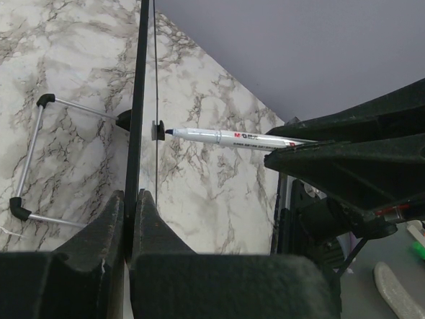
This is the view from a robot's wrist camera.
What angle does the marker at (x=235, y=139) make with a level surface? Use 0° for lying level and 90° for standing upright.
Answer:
29 deg
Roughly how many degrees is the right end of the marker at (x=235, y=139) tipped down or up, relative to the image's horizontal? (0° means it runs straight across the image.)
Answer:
5 deg down
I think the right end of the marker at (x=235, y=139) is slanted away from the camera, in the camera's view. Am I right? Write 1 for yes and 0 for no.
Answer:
1
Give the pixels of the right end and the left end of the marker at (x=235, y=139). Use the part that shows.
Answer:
(x=313, y=146) and (x=165, y=132)
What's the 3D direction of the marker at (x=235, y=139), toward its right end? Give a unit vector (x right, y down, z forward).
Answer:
[0.98, 0.10, 0.16]
